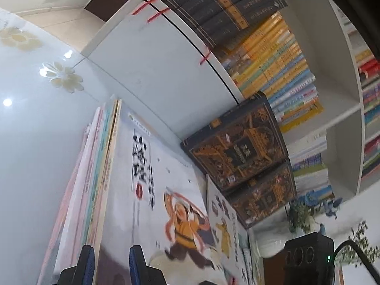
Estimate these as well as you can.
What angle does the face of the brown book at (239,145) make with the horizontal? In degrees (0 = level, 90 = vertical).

85 deg

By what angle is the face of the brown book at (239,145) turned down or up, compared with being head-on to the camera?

down by 36 deg

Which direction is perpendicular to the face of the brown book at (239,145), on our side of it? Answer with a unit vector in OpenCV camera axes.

[0.15, 0.54, -0.83]

